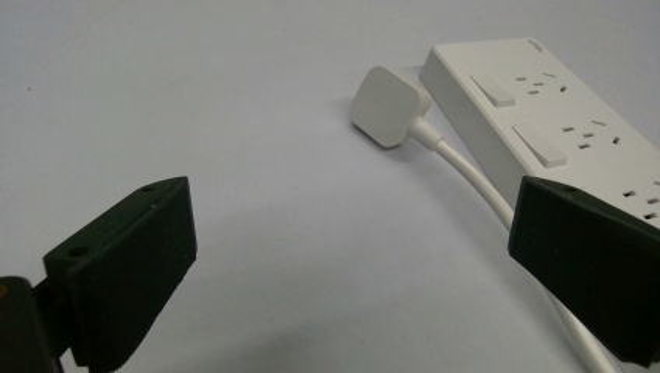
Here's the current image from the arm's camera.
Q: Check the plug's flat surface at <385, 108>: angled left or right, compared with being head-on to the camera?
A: Left
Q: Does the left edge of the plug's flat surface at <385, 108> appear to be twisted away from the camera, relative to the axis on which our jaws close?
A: Yes
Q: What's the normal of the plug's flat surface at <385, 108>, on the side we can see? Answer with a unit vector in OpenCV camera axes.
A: (-0.60, 0.22, -0.77)
